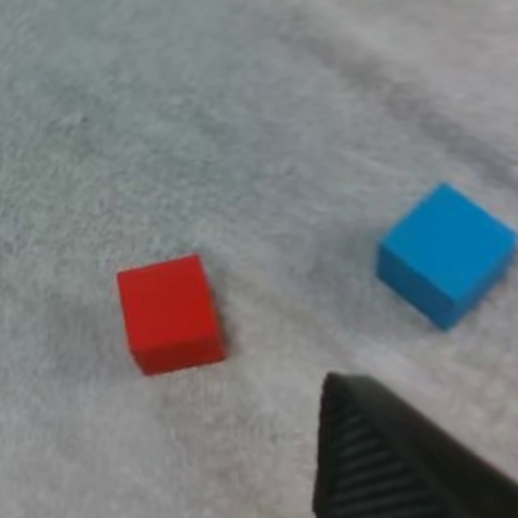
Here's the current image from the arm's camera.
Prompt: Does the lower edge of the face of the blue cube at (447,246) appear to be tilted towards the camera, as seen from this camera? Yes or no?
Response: Yes

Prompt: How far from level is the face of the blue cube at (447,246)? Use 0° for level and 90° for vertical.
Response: 1 deg

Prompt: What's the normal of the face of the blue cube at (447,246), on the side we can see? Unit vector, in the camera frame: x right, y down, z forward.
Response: [-0.06, -0.38, -0.92]

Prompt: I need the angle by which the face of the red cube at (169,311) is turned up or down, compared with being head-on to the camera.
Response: Up by 20 deg

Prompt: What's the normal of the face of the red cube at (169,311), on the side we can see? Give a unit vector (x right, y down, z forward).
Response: [-0.04, -0.39, -0.92]

